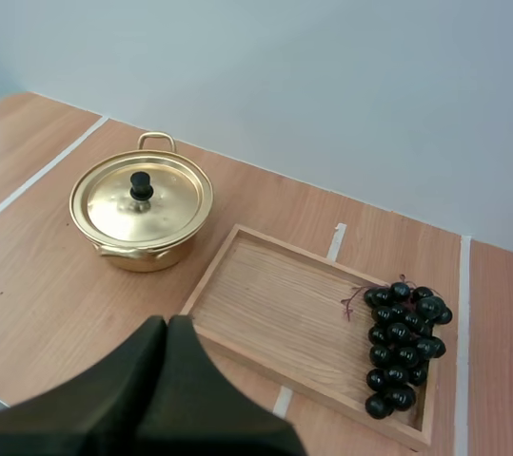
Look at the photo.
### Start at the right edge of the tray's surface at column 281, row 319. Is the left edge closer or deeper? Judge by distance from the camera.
closer

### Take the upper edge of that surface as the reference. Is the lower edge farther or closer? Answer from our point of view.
closer

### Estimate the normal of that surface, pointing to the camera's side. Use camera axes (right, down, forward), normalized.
[0.12, -0.65, -0.75]

